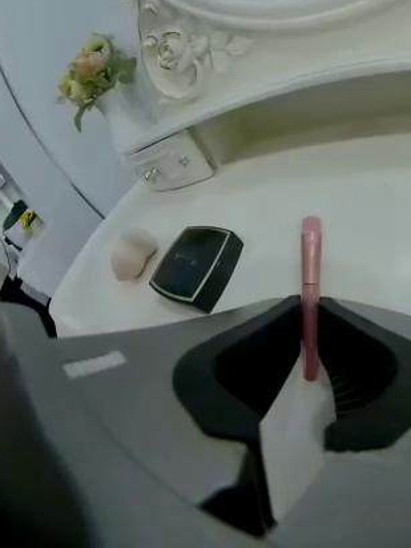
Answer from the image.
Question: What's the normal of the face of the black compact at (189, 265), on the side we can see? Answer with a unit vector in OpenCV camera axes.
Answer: x=-0.59, y=-0.46, z=-0.66

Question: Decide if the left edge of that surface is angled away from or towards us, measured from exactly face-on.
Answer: away from us

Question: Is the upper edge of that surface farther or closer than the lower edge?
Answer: farther

